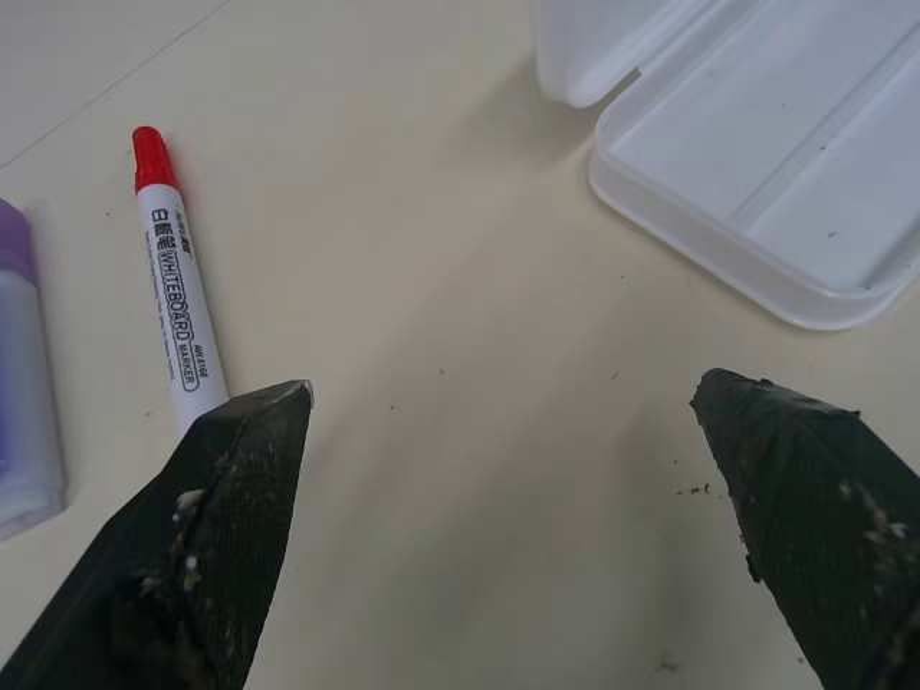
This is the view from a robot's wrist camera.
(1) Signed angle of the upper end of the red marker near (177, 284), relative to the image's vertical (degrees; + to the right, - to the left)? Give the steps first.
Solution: Ends: upper (144, 127); lower (207, 429)
Result: -12
